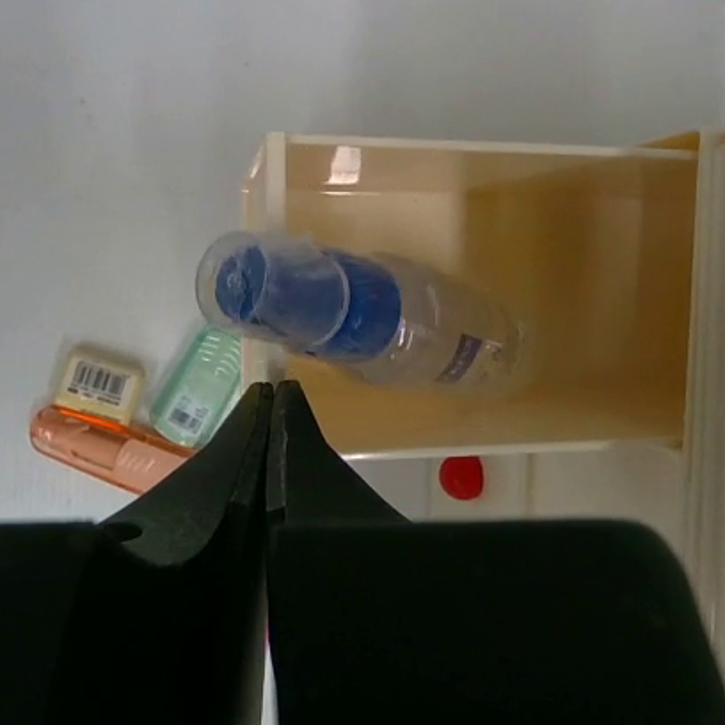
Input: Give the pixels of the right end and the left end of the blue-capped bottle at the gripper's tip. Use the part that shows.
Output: 534,369 and 198,266
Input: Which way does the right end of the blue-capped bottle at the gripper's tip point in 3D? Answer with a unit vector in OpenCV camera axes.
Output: x=0.55, y=0.12, z=0.83
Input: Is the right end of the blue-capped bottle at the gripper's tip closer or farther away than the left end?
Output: farther away
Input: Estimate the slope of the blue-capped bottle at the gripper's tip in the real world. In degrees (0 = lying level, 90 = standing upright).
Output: 38 degrees
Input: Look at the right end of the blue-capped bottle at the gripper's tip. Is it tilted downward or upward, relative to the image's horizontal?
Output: down
